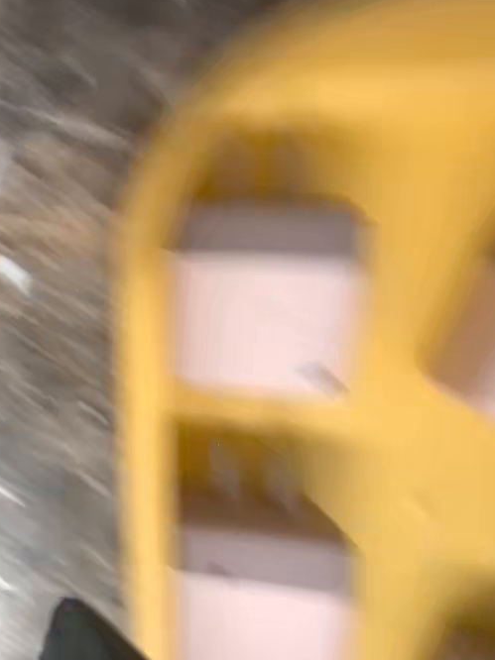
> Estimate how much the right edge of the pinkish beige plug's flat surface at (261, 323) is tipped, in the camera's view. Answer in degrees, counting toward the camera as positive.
-17
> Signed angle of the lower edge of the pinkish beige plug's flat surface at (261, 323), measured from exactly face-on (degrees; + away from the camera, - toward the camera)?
14
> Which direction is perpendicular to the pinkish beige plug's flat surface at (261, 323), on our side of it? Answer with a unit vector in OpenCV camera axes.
[0.28, 0.24, -0.93]
